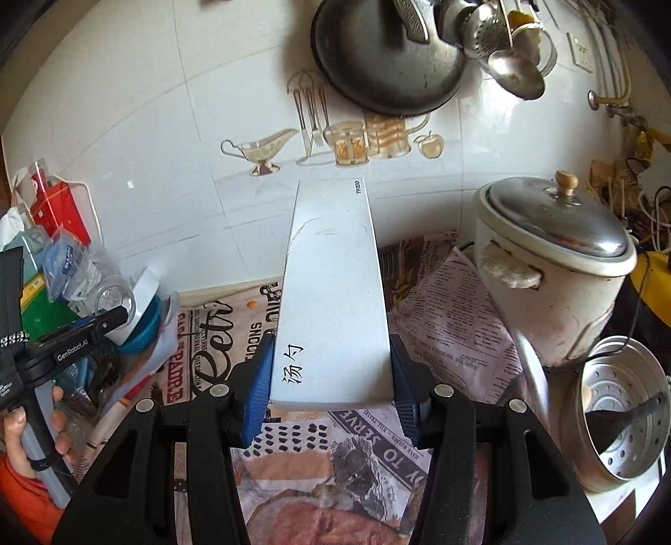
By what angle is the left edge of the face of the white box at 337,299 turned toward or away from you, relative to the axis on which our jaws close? Away by 1°.
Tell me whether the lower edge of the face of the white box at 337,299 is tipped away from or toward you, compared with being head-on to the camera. Toward.
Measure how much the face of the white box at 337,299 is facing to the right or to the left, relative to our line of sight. Right by 2°.
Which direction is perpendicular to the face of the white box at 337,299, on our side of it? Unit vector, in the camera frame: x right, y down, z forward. x=0.02, y=-0.58, z=-0.81
